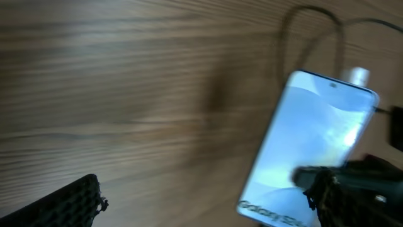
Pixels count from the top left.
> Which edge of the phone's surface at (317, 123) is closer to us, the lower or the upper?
The upper edge.
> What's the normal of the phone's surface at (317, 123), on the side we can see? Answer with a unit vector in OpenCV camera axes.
[-0.15, 0.34, -0.93]
